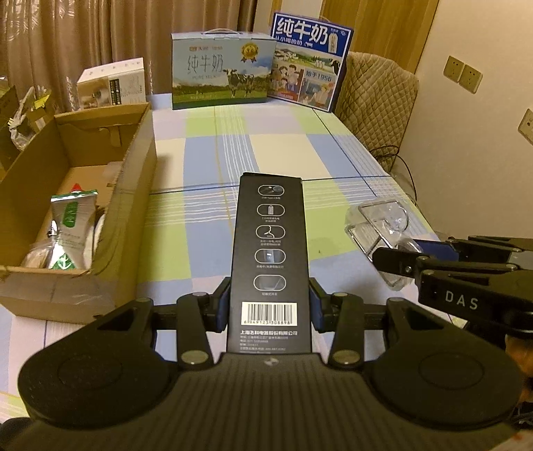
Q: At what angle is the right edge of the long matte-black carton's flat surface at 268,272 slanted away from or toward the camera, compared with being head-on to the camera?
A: Away from the camera by 5°
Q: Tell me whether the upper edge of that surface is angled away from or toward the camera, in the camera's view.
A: Away from the camera
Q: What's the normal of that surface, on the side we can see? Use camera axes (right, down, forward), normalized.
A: [0.08, -0.52, -0.85]
